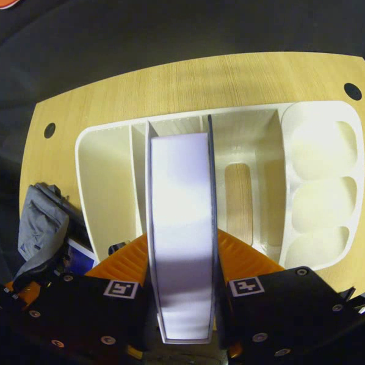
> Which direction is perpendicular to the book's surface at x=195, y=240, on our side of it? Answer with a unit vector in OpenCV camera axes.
x=-0.03, y=-0.11, z=-0.99
